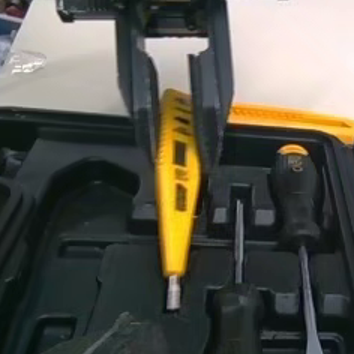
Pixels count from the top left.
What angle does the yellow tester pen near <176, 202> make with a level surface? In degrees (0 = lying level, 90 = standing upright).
14°
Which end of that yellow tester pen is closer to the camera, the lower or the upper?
the lower end
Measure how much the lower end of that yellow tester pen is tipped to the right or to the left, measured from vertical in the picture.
to the left by 2°
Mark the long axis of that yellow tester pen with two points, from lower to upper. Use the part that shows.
<172, 309> and <180, 91>
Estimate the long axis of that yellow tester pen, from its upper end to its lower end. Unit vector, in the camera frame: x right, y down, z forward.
(-0.04, 0.70, -0.71)
